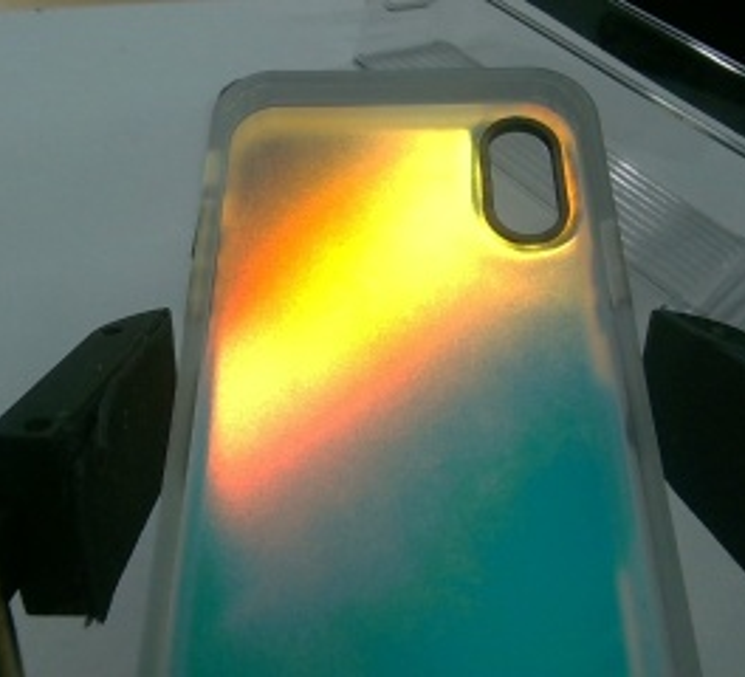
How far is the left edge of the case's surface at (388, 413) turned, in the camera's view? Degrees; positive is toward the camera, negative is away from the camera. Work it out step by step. Normal (right, down, forward): (0.02, -0.43, -0.90)
Result: 3
